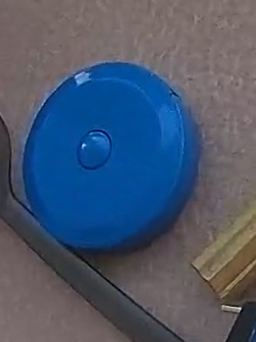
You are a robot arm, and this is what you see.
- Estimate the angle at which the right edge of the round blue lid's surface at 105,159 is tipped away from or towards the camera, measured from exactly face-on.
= 29 degrees towards
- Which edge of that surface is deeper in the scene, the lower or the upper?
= upper
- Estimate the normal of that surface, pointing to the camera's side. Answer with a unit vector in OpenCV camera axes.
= x=-0.44, y=-0.22, z=-0.87
